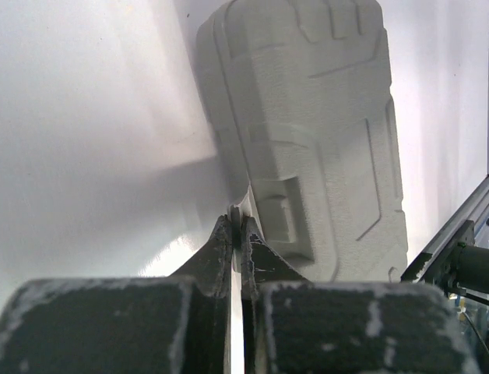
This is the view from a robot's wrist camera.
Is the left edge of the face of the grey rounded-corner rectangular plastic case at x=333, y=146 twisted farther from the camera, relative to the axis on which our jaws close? No
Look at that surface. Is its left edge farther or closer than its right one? Closer
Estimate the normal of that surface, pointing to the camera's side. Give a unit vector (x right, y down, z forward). (0.62, 0.06, -0.78)
